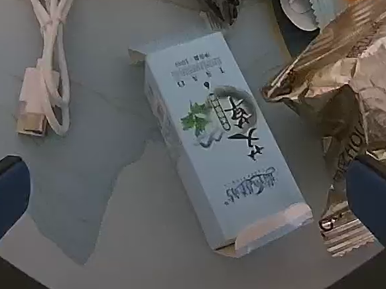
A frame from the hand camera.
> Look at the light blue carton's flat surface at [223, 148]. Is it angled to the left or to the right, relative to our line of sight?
to the right
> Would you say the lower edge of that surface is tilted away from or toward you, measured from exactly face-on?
toward me
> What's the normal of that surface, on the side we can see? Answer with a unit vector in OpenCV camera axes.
[0.14, -0.30, -0.94]
